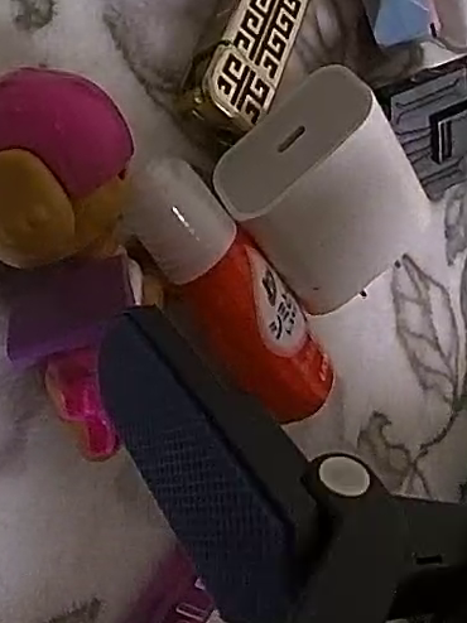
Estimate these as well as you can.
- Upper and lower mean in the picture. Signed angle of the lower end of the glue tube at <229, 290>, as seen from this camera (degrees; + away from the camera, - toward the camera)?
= 25
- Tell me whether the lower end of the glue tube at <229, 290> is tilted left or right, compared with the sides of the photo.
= Right
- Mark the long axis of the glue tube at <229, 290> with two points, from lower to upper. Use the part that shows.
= <314, 411> and <137, 172>
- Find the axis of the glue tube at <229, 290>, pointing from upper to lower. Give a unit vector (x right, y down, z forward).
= [0.56, 0.70, 0.43]
